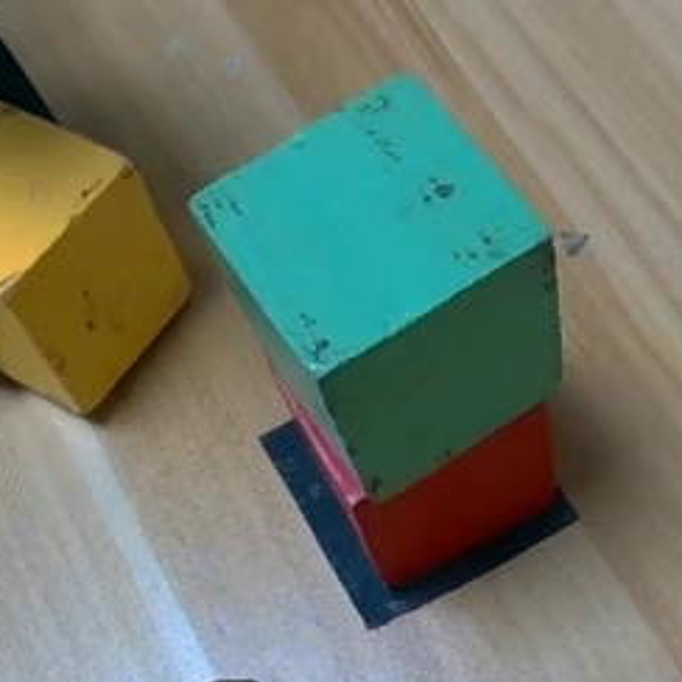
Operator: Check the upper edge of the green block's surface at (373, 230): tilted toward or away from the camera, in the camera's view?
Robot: away
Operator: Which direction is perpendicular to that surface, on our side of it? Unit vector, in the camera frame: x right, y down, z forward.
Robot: [-0.23, -0.58, -0.78]
